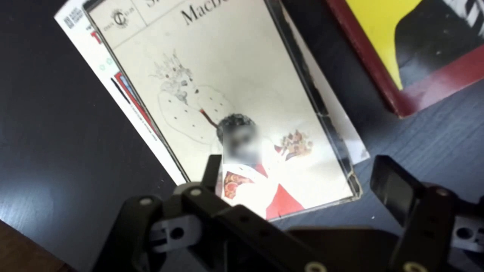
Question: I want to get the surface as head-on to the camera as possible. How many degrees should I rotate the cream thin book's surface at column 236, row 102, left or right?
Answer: Turn it right by 13°

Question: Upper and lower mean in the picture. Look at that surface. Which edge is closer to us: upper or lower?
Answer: The upper edge

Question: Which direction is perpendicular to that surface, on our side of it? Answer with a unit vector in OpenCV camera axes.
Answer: [-0.20, 0.30, -0.93]

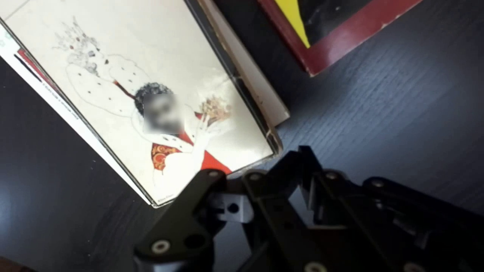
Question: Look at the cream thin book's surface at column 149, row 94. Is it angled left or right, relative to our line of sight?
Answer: Left

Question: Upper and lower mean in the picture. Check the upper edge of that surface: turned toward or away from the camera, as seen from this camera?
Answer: Toward the camera

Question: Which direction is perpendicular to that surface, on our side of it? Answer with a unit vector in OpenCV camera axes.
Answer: [-0.10, 0.40, -0.91]

